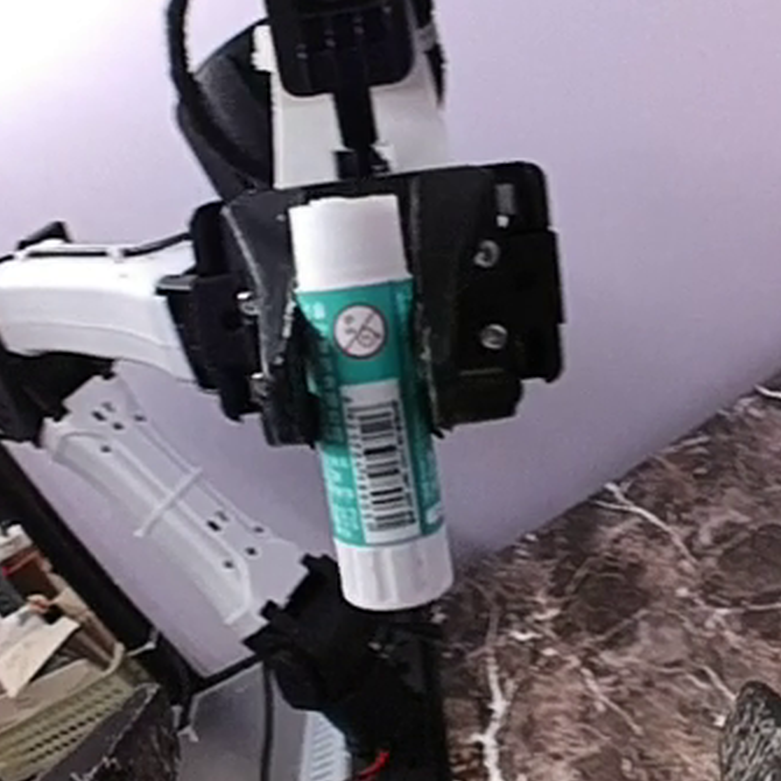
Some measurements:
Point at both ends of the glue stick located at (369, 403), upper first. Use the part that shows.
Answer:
(342, 196) and (399, 609)
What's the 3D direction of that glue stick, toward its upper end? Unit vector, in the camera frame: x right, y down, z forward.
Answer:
(-0.13, -0.97, -0.19)
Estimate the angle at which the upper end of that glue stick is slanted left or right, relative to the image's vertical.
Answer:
Left by 8 degrees
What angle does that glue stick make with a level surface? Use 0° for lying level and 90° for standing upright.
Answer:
63 degrees
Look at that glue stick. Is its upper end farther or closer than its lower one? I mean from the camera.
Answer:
Closer
